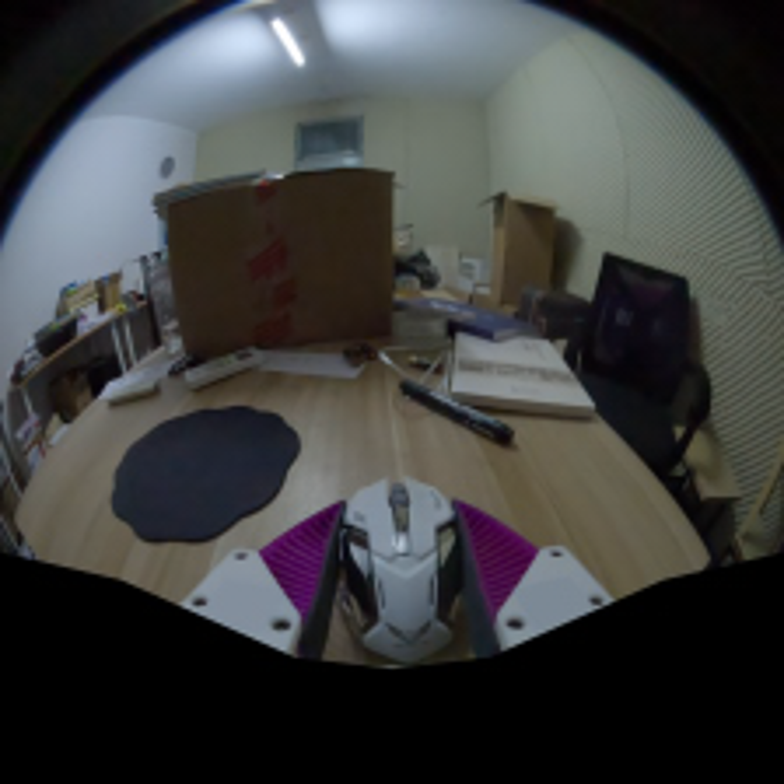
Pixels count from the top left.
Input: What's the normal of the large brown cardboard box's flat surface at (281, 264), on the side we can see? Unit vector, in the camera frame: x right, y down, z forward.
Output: [0.20, 0.46, -0.87]
